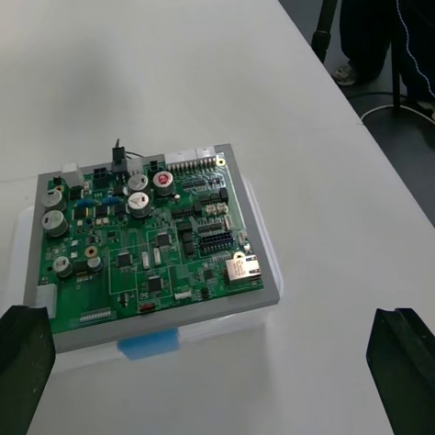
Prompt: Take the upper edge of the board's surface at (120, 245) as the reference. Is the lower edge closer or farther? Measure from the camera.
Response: closer

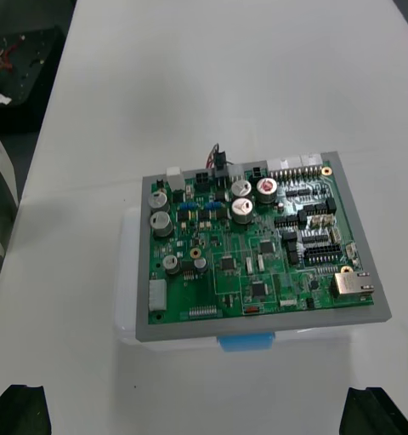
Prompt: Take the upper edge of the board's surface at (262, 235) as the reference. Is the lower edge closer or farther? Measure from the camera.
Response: closer

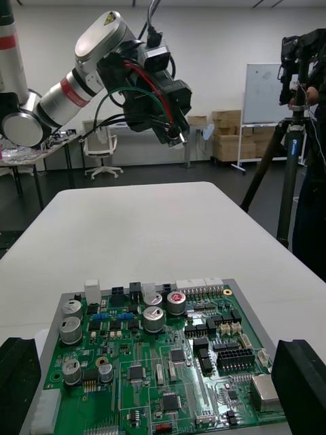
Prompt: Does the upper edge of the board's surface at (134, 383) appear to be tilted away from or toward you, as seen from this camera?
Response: away

